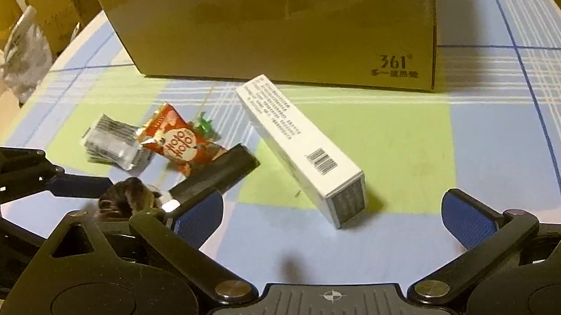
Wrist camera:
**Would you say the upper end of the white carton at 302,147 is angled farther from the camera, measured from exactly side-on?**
Yes

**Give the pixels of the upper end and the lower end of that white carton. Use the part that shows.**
246,82 and 360,211

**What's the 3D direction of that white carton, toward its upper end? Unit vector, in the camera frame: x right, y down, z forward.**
x=-0.48, y=-0.61, z=0.63

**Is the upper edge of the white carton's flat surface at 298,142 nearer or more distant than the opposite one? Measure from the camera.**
More distant

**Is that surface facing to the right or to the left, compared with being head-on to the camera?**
To the left

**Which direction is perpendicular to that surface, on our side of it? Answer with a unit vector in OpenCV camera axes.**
x=-0.32, y=-0.58, z=-0.75

